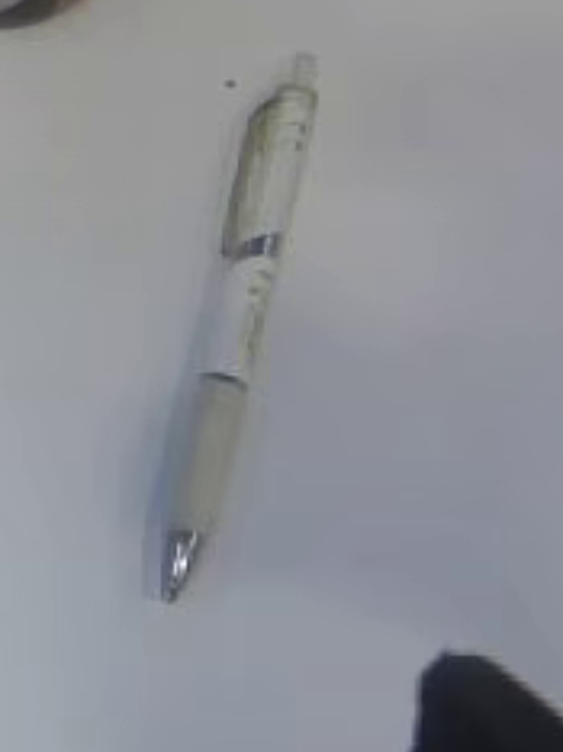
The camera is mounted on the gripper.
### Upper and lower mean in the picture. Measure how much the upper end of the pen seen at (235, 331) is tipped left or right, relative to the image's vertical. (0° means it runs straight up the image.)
12 degrees right.

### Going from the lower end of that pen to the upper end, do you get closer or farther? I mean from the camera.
Farther.

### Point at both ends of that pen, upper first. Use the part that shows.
(296, 53) and (176, 604)

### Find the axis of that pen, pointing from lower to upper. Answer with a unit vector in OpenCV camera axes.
[0.18, -0.90, 0.39]

